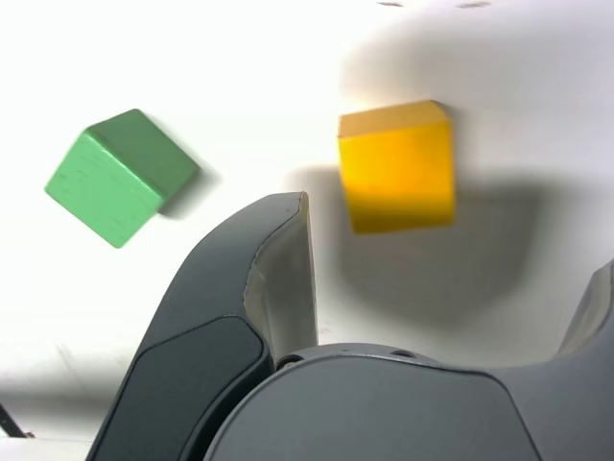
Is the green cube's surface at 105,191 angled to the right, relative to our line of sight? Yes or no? No.
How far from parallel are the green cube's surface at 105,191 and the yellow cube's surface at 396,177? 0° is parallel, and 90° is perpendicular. 2 degrees.
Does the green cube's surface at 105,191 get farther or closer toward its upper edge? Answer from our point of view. Closer.
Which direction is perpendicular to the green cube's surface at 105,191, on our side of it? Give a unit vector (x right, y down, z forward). (-0.11, 0.48, -0.87)
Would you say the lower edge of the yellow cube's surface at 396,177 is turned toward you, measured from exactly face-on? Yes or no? No.
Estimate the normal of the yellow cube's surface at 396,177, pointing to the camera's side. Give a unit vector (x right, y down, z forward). (-0.12, 0.45, -0.89)
